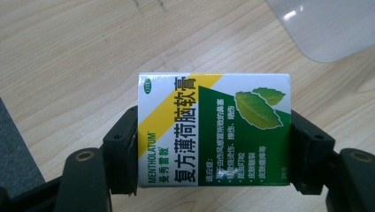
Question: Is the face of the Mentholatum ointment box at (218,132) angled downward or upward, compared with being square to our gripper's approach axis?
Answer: up

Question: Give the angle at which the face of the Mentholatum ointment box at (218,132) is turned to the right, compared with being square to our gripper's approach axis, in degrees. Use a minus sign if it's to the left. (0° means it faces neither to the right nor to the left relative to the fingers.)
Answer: -1

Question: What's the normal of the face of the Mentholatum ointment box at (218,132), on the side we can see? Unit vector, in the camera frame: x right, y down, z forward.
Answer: x=-0.02, y=-0.03, z=-1.00

